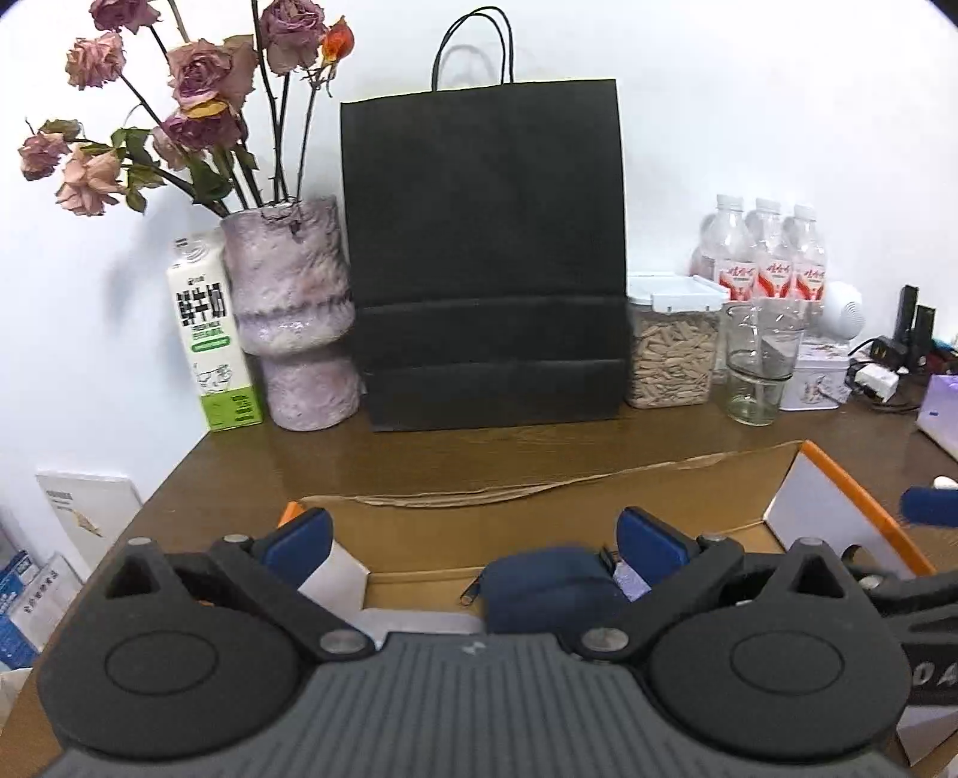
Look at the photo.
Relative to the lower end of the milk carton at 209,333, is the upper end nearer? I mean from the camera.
yes
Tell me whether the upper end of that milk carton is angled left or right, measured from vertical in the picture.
left
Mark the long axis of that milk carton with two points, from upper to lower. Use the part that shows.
190,233 and 236,431
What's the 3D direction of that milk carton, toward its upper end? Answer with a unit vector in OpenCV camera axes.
[-0.08, -0.92, -0.39]
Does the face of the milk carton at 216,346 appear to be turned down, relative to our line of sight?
yes
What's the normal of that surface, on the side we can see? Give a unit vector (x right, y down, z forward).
[0.24, 0.37, -0.90]
